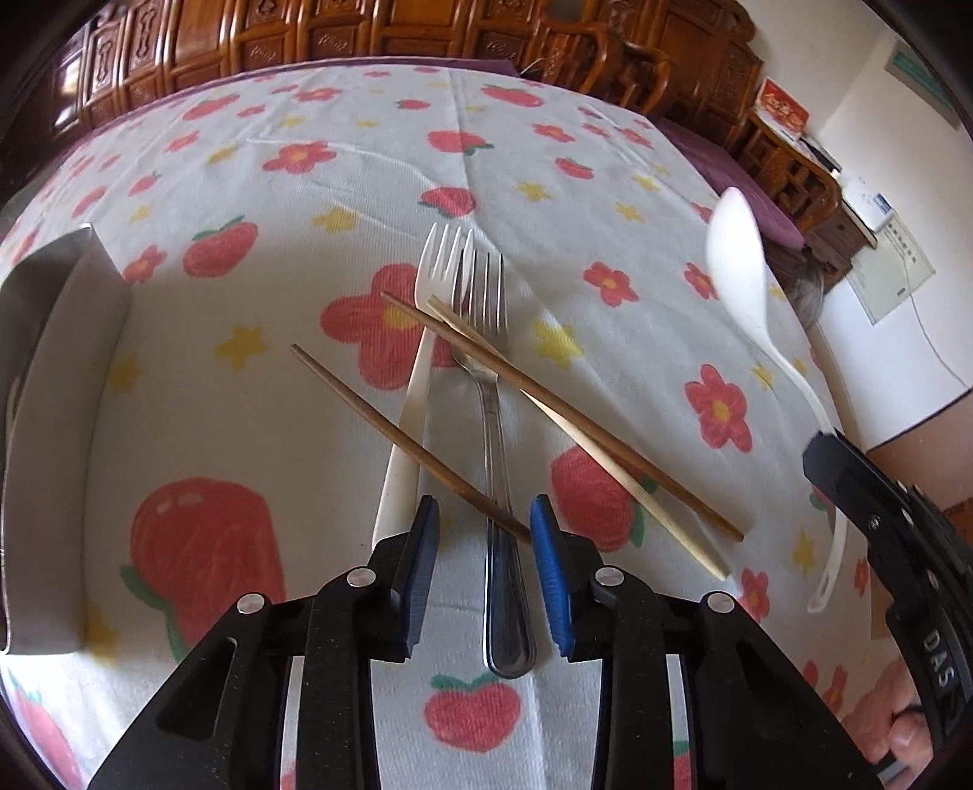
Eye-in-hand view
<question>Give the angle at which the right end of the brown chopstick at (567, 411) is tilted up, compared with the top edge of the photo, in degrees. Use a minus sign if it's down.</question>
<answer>-34</answer>
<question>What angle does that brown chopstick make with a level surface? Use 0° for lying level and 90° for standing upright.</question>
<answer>2°.</answer>
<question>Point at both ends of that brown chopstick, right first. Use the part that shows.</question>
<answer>(742, 539) and (382, 292)</answer>
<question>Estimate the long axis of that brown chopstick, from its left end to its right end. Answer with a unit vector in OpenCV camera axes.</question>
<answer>x=0.83, y=0.55, z=-0.04</answer>
